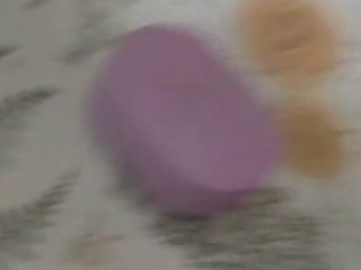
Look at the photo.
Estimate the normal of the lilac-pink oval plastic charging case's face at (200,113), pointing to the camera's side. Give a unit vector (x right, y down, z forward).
[0.39, -0.49, -0.78]
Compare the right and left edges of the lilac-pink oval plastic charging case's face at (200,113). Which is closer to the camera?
The left edge.
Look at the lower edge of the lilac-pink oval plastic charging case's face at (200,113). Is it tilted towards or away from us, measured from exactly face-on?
Towards us.
